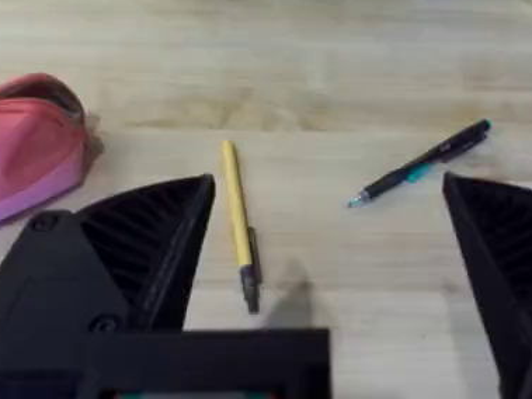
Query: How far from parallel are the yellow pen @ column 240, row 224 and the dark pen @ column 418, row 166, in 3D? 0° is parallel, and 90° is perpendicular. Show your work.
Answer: Ends: upper column 225, row 140; lower column 255, row 312
Axis, lower to upper (right, down, forward): (-0.19, -0.89, 0.42)
Other ends: right column 491, row 125; left column 347, row 205
Other axis, left to right: (0.88, -0.46, 0.12)
Result: 73°
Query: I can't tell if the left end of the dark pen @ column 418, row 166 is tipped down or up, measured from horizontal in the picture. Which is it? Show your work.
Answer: Ends: left column 347, row 205; right column 491, row 125
Result: down
